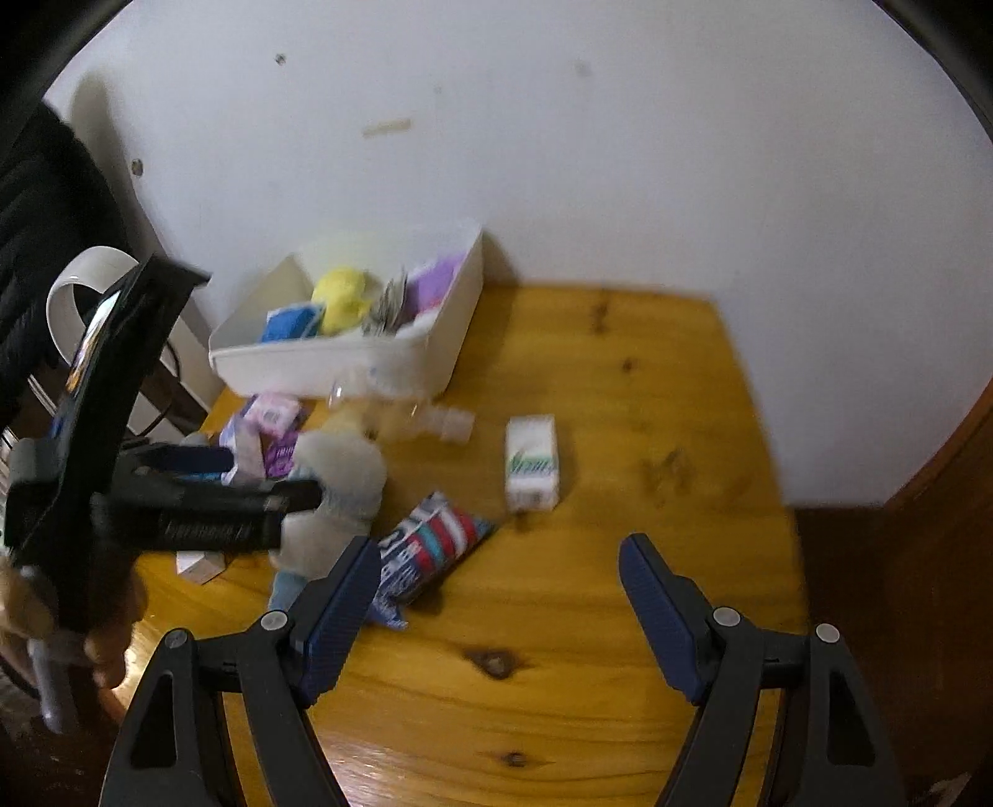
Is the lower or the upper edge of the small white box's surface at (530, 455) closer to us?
lower

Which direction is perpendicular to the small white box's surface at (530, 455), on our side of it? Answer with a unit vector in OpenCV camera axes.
x=-0.07, y=-0.65, z=-0.75

